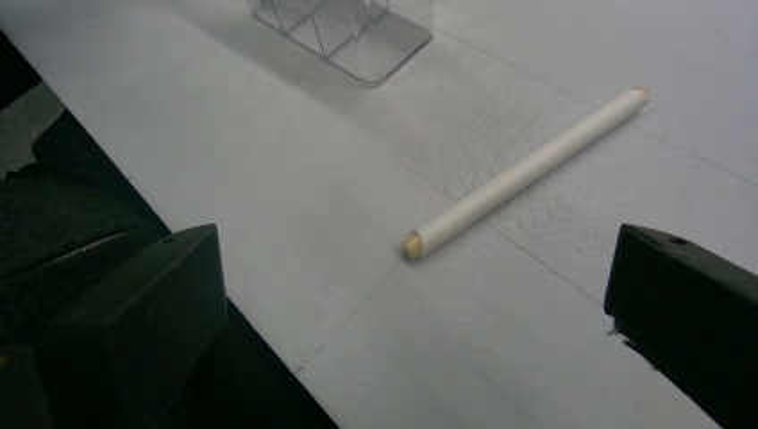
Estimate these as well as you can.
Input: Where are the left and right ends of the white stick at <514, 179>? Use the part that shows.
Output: <406, 252> and <648, 90>
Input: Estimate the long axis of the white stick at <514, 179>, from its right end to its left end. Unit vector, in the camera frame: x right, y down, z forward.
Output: x=-0.83, y=0.53, z=-0.18
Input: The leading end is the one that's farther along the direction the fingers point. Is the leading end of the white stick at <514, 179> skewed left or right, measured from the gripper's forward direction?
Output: Right.
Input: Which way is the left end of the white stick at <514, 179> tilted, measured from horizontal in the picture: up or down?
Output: Down.
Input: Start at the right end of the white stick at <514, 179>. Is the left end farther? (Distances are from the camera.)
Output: No.
